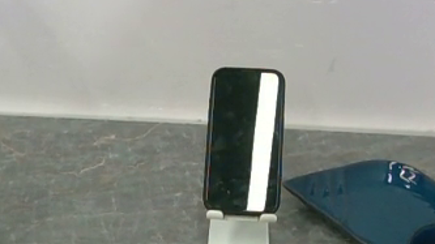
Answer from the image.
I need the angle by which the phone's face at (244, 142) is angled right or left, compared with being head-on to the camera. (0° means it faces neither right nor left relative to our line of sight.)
1 degree left
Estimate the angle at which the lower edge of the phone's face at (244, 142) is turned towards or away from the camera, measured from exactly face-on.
14 degrees towards the camera
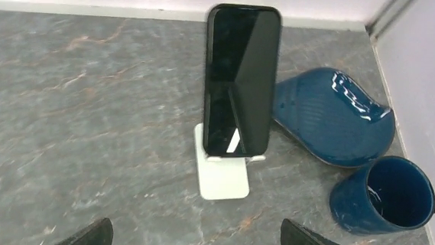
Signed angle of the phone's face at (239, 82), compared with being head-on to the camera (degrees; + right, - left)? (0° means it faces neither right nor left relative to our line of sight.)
15
